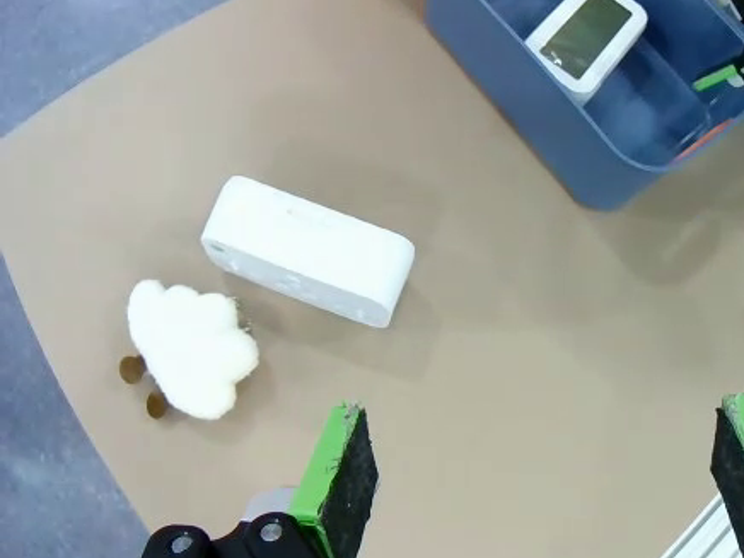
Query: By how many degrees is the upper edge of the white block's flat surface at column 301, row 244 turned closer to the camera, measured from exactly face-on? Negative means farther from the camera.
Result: -20
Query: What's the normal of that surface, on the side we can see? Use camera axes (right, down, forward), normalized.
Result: [0.04, -0.29, -0.95]
